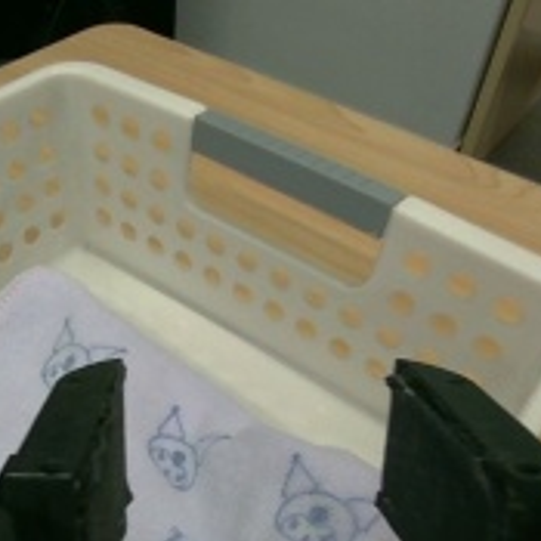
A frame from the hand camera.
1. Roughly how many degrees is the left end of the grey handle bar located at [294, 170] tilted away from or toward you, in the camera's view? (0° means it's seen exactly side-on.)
away by 25°
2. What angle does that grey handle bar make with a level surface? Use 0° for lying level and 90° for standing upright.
0°
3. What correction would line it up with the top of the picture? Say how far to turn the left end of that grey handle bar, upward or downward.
turn it down by 24°
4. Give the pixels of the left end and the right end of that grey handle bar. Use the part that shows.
[195, 126] and [393, 215]
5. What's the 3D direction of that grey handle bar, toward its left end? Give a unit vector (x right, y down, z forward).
(-0.81, -0.43, 0.39)
